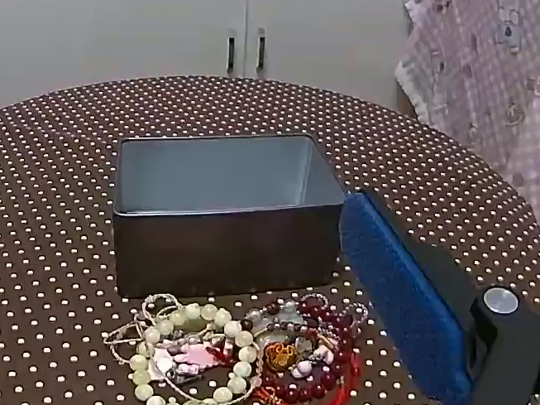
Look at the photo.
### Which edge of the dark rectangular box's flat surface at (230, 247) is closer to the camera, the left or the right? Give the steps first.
Normal (right, down, forward): x=0.19, y=0.57, z=-0.80
Result: left

